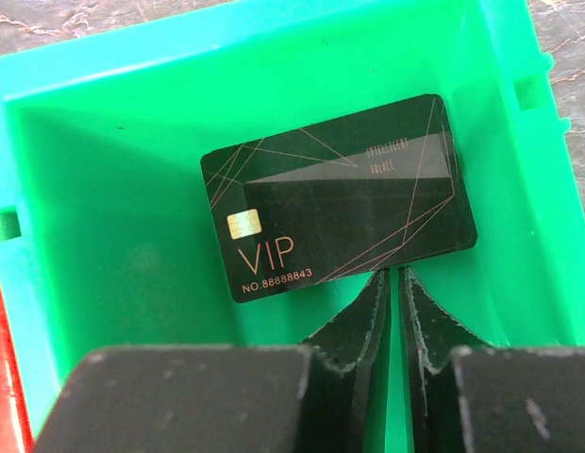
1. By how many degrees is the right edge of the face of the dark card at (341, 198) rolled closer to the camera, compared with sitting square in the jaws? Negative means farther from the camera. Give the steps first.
Normal (right, down, forward): (-0.27, -0.01, -0.96)
Line between the fingertips: (0.97, 0.00, -0.26)
Result: 1
